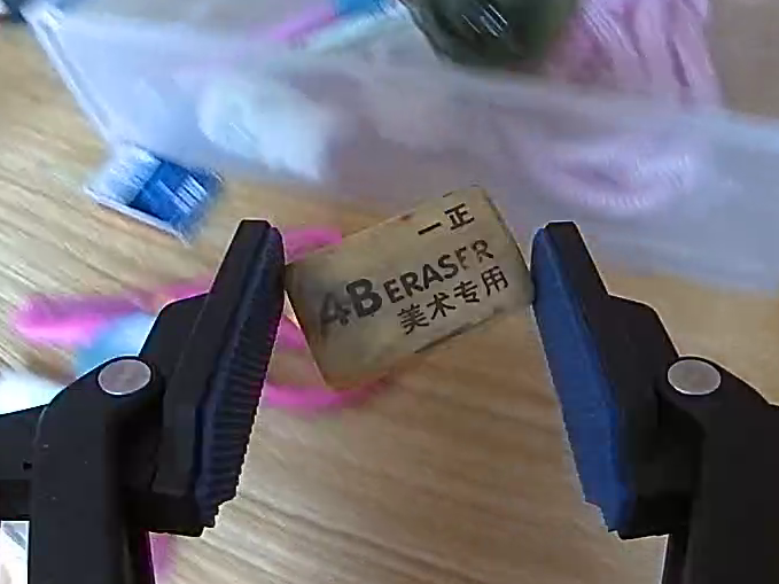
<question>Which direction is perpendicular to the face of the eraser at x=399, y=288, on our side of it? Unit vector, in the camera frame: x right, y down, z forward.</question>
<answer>[0.04, -0.15, -0.99]</answer>
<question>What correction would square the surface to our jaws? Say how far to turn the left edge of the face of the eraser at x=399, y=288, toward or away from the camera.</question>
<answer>turn it 3° away from the camera</answer>
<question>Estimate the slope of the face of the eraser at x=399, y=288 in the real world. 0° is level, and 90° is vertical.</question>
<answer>24°</answer>
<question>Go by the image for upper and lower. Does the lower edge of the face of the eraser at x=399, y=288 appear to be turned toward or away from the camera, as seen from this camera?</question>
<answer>toward the camera</answer>
